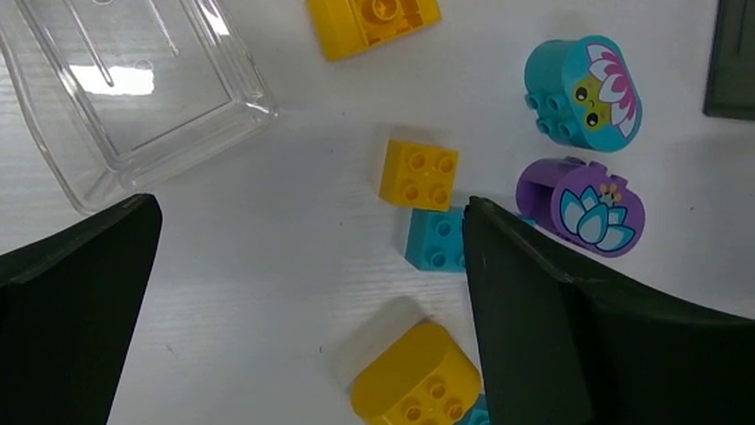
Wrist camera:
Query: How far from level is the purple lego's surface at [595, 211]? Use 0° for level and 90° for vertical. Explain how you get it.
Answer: Normal (right, down, forward): x=0.33, y=0.20, z=-0.92
Up: x=0.34, y=0.23, z=-0.91
Result: 2 deg.
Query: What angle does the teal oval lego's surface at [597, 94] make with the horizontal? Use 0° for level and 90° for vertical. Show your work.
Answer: Normal (right, down, forward): x=0.32, y=0.23, z=-0.92
Up: x=0.34, y=0.23, z=-0.91
Result: 1 deg.
